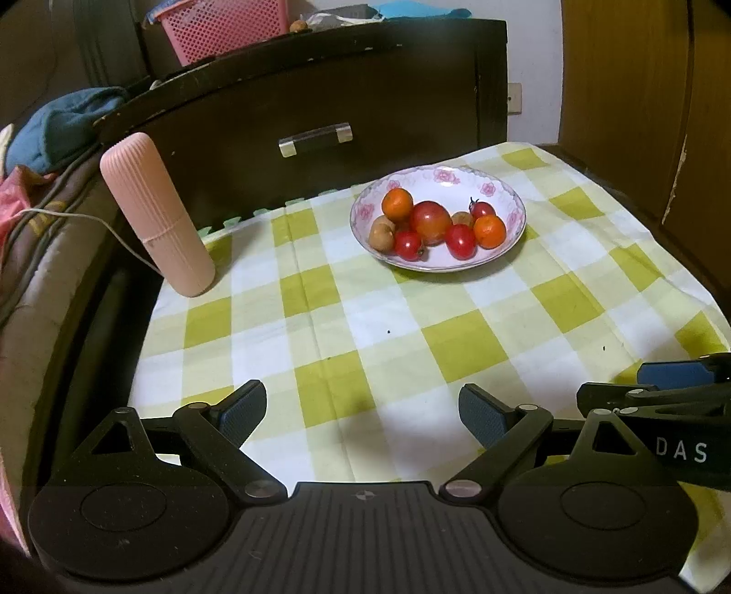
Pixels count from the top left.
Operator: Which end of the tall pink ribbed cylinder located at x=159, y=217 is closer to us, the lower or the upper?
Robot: upper
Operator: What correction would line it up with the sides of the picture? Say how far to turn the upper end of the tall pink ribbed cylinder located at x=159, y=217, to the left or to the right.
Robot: turn it 28 degrees right
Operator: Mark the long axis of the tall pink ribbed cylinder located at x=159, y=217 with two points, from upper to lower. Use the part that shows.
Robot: x=122, y=139 and x=202, y=292
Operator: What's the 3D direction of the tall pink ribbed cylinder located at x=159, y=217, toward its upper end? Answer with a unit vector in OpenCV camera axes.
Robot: (-0.12, -0.68, -0.72)
